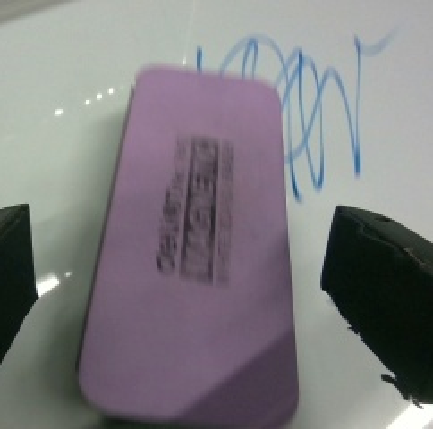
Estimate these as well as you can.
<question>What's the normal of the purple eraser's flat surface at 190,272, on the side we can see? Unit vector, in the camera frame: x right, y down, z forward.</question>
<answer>[0.22, -0.48, -0.85]</answer>
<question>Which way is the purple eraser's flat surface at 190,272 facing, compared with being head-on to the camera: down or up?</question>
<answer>Up</answer>
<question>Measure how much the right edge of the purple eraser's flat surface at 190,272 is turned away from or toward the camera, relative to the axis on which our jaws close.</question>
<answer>Away by 4°</answer>
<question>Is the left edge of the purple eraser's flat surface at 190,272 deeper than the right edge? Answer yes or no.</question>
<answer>No</answer>
